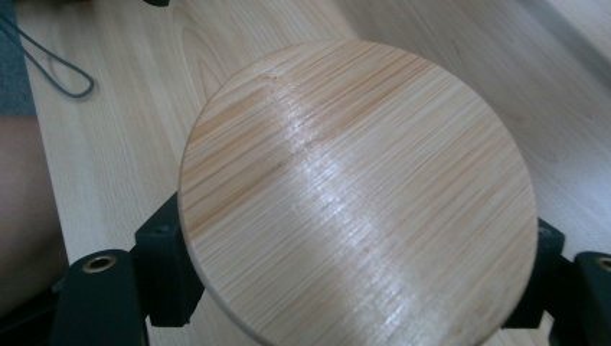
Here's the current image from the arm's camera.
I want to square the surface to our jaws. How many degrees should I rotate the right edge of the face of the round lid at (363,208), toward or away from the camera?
turn it 3° toward the camera
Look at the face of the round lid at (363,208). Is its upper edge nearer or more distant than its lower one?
more distant
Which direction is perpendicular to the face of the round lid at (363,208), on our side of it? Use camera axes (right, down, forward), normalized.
x=0.07, y=-0.39, z=-0.92
